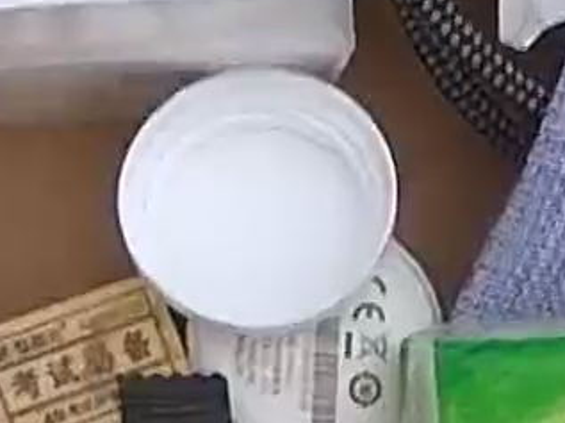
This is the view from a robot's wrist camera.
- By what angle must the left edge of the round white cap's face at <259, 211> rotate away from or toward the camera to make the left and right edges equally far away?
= Turn it 1° toward the camera.
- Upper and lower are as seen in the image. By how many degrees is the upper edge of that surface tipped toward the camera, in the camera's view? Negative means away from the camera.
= -18
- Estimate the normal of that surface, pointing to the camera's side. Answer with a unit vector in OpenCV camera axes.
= (0.01, -0.30, -0.95)
